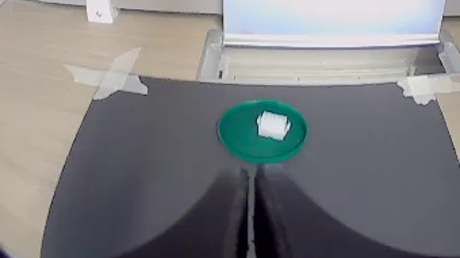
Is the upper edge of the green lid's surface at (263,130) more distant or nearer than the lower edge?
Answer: more distant
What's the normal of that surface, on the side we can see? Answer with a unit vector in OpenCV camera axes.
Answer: (-0.04, -0.64, -0.77)
